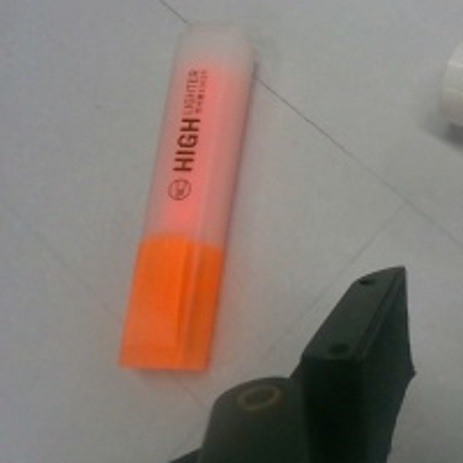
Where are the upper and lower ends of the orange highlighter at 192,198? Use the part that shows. 222,23 and 163,369
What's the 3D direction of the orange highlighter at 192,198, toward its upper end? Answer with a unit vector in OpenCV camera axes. x=0.15, y=-0.96, z=0.24
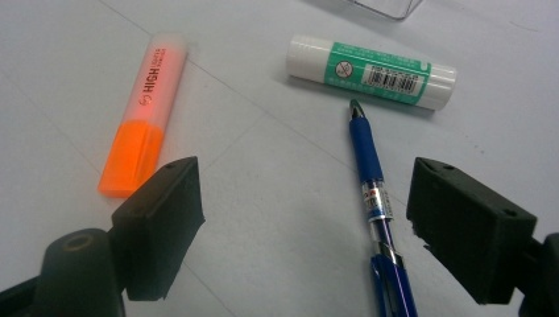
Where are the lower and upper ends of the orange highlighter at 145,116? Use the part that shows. 118,199 and 173,33
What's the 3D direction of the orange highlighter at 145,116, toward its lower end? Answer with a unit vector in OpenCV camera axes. x=-0.05, y=0.88, z=-0.47
